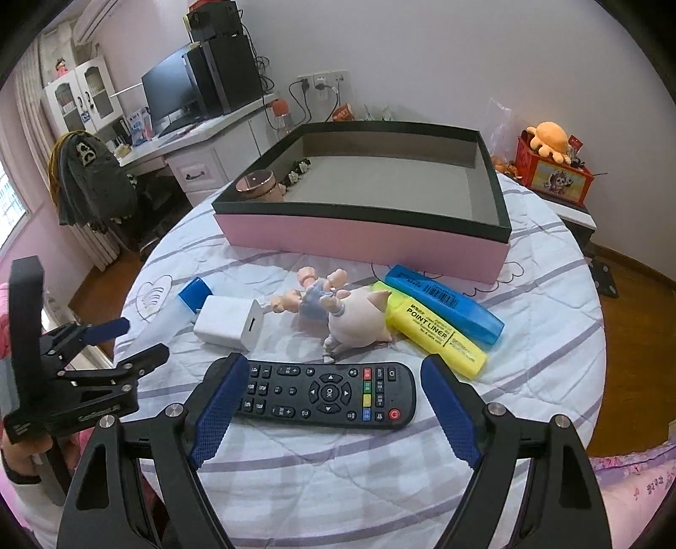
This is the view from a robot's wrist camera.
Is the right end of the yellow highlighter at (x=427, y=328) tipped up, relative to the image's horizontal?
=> No
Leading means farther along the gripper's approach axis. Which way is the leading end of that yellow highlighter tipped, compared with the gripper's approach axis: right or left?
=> Left
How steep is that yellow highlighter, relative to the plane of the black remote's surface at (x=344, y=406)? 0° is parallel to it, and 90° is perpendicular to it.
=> 2°
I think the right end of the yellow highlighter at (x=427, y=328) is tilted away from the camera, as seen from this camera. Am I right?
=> No
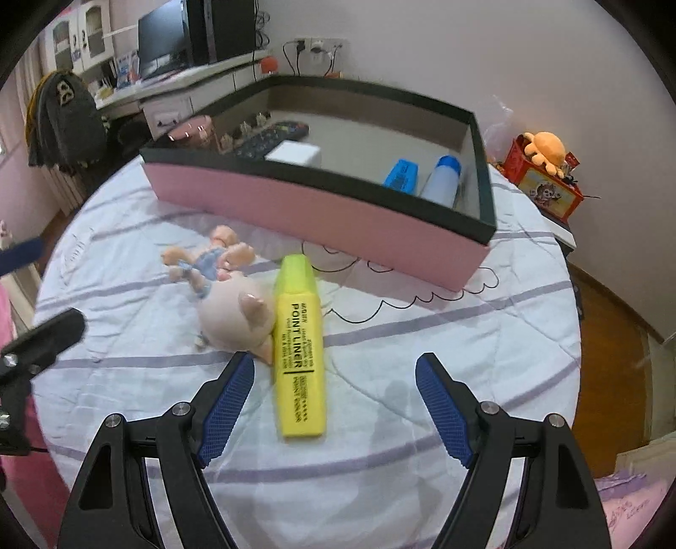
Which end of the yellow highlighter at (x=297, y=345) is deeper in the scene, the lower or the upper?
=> Upper
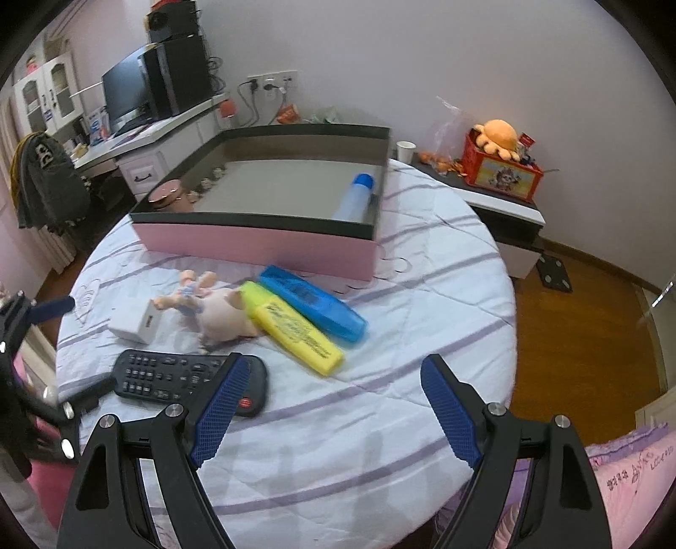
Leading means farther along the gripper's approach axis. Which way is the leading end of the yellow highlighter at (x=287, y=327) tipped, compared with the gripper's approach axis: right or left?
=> Left
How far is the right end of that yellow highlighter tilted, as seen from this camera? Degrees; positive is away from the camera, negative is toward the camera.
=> -29
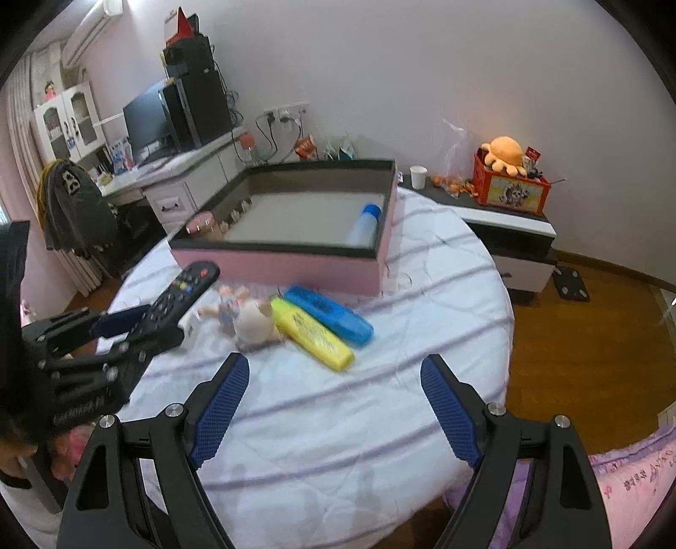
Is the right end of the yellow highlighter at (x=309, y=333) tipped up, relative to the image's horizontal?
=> No
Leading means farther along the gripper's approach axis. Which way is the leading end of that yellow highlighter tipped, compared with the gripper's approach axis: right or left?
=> Left
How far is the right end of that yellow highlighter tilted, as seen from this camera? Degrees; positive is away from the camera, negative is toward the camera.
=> -32
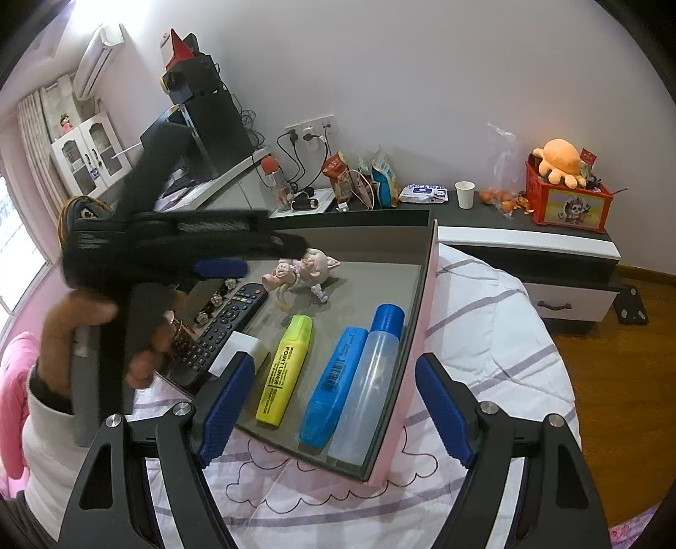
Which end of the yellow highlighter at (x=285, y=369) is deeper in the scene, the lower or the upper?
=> Upper
